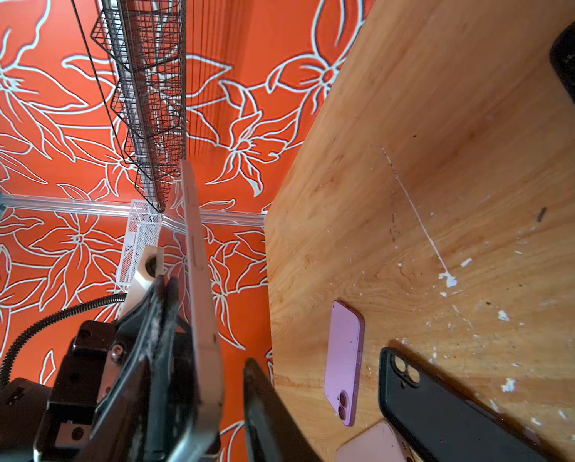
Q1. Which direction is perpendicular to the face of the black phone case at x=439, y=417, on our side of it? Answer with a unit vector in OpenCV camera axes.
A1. (-0.95, -0.02, -0.33)

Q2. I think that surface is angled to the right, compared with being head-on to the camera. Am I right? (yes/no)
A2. no

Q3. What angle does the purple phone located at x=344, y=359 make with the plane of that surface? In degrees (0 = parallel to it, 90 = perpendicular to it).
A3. 3 degrees

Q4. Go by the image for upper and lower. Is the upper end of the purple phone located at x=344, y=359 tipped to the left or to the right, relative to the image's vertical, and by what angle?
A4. right by 3 degrees

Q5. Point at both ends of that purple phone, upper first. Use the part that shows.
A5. x=347, y=302 and x=341, y=424

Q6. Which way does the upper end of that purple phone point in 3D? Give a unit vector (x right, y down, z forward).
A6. (0.06, -1.00, 0.05)

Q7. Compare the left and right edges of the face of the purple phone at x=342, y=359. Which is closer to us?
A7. right

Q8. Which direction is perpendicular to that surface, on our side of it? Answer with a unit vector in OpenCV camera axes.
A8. (-0.94, -0.07, -0.34)

